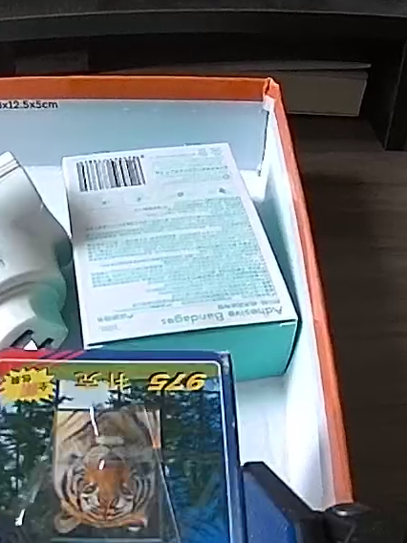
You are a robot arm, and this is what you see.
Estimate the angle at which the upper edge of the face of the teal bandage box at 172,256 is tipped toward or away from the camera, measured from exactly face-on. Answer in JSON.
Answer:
{"direction": "away", "degrees": 45}
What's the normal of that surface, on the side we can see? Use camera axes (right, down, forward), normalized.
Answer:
[0.06, -0.69, -0.72]
